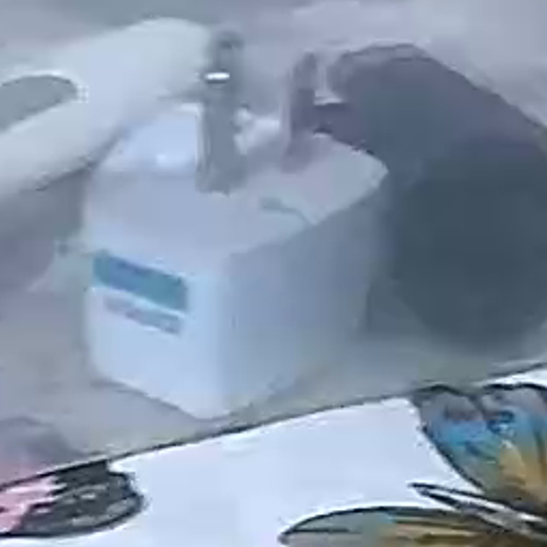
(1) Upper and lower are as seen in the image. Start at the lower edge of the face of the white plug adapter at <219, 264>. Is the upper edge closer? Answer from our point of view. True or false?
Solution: True.
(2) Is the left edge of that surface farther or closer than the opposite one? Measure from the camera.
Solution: Closer.
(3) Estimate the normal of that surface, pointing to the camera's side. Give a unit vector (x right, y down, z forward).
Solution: x=0.37, y=0.56, z=-0.74
